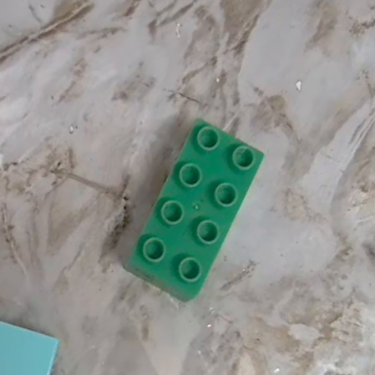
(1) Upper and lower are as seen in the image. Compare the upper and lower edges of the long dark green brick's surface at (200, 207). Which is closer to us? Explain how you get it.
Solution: Normal (right, down, forward): (0.12, -0.30, -0.95)
Result: Lower.
